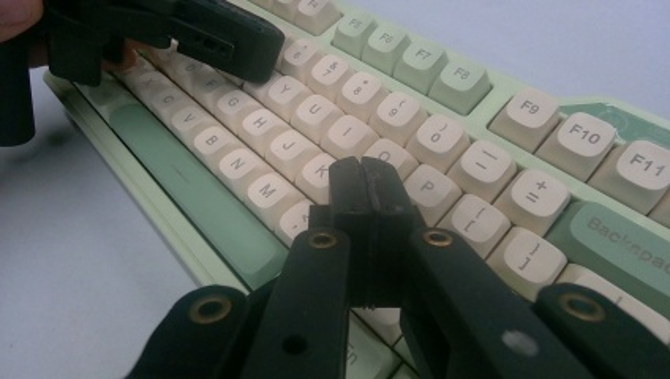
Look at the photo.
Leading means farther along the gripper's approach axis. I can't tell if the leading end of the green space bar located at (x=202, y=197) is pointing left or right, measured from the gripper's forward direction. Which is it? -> left
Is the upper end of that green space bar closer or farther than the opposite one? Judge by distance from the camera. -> farther
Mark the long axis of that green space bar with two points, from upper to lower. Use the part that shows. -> (x=119, y=107) and (x=274, y=276)
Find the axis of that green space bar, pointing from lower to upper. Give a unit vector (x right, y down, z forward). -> x=-0.70, y=-0.57, z=0.43
